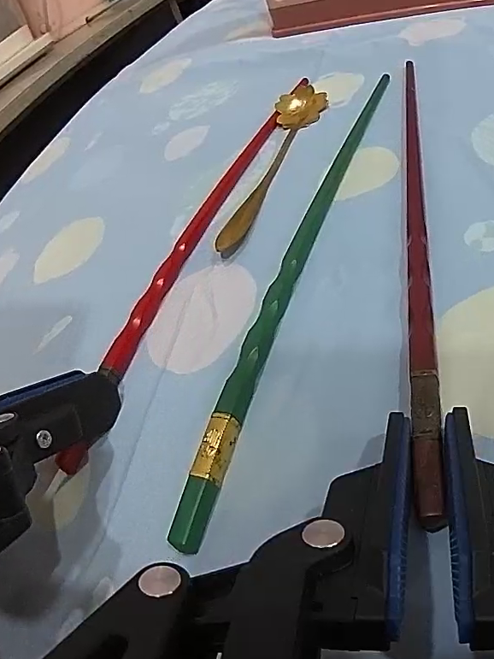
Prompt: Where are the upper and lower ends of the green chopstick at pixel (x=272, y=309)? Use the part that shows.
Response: (x=388, y=74) and (x=180, y=551)

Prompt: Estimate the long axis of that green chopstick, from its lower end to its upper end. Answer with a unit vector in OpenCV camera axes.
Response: x=0.36, y=-0.79, z=0.50

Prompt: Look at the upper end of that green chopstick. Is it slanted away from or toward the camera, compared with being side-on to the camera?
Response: away from the camera

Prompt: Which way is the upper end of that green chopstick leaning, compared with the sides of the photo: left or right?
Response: right

